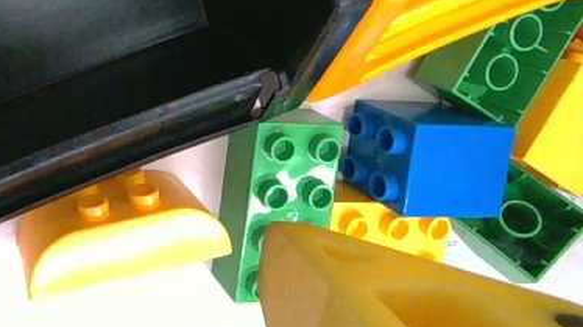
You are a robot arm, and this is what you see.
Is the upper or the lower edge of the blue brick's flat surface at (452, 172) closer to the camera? Upper
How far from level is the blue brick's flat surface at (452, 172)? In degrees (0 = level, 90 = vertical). 1 degree
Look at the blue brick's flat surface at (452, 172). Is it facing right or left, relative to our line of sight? Right
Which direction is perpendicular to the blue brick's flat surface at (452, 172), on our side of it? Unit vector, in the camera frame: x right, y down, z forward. x=0.49, y=0.33, z=-0.81
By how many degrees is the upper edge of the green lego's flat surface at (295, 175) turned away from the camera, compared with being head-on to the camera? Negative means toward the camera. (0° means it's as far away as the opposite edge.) -23
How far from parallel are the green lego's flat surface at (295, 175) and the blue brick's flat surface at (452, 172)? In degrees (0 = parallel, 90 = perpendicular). 2 degrees
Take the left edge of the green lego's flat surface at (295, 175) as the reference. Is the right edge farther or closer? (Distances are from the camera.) Farther
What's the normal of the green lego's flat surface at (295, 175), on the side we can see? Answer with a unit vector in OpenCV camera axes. x=0.46, y=0.34, z=-0.82
